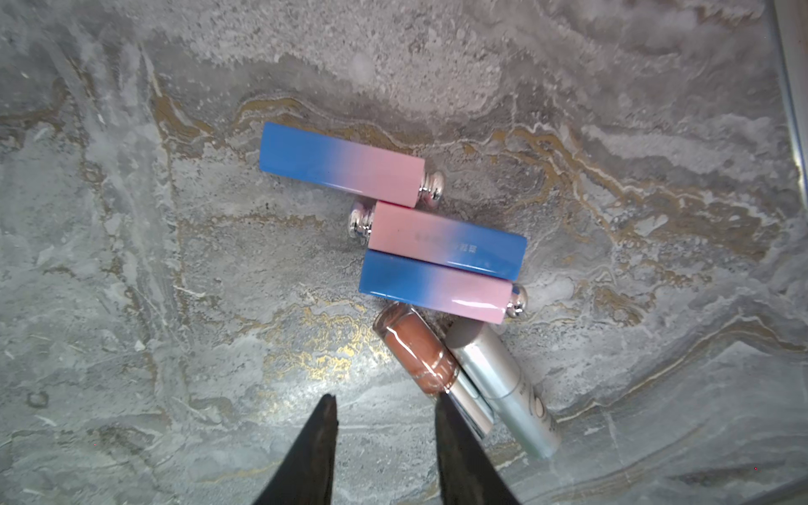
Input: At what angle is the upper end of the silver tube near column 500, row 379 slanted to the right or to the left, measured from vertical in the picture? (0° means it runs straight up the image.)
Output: Left by 35°
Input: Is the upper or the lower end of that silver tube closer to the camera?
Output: Upper
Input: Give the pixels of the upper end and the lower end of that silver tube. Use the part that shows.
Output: column 459, row 319 and column 552, row 454
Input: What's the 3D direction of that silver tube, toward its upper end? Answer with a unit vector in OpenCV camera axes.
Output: (-0.59, -0.78, -0.21)
